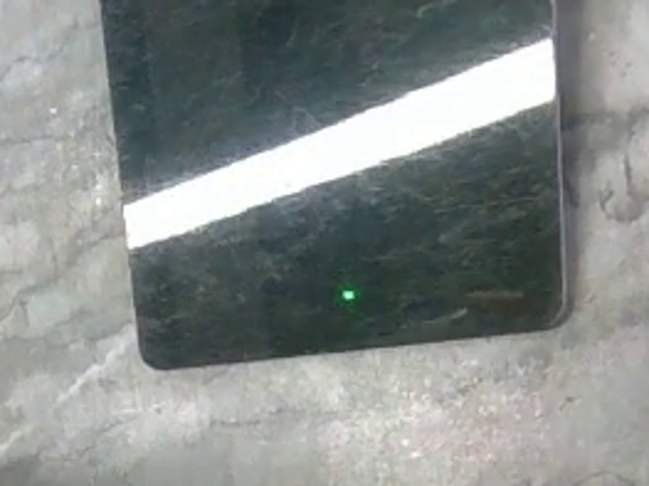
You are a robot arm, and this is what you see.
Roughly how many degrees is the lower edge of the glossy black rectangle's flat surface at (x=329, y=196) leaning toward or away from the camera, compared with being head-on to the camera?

toward the camera by 5°

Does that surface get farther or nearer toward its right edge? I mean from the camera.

nearer

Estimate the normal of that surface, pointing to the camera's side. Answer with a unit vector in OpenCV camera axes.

x=-0.40, y=-0.05, z=-0.91

